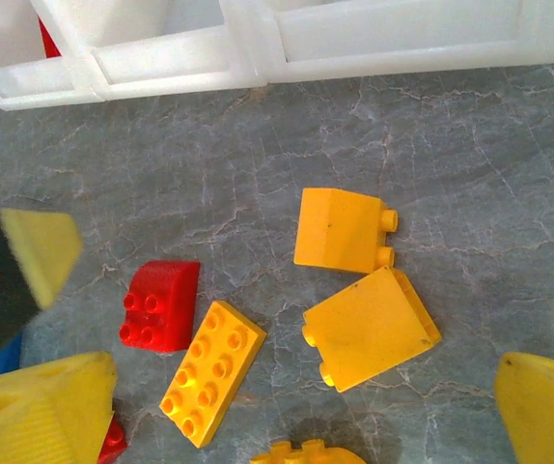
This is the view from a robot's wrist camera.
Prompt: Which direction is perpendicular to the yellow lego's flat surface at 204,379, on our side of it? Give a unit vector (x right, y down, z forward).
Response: [-0.46, -0.17, -0.87]

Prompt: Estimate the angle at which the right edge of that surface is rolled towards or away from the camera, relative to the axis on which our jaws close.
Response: towards the camera by 23 degrees

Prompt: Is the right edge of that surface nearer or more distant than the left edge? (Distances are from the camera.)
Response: nearer

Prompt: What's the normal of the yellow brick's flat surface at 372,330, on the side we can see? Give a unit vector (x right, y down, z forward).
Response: [-0.49, -0.17, -0.86]

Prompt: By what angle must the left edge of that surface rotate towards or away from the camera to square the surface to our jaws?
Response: turn it towards the camera by 25 degrees

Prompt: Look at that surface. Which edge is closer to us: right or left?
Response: the right edge

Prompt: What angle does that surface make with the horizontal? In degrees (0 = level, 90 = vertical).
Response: 0 degrees

